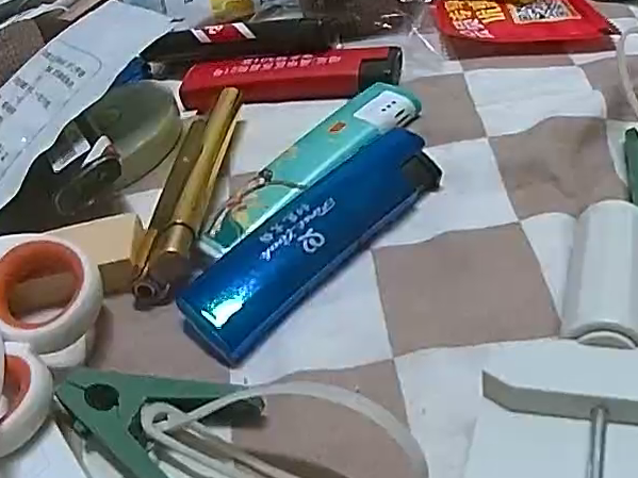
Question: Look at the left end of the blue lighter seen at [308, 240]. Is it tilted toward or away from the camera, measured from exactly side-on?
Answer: toward

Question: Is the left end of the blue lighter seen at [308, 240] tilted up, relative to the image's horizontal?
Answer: no

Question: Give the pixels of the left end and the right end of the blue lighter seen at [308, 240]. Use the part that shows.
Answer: [196, 340] and [426, 147]

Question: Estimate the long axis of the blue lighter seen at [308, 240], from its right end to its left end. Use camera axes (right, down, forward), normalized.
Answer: (-0.70, 0.57, -0.42)

